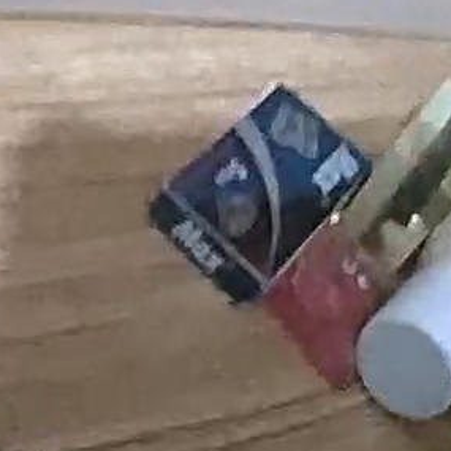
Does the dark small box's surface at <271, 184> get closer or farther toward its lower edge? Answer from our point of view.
closer
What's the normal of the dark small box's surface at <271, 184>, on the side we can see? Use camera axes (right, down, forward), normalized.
[0.42, -0.56, -0.71]
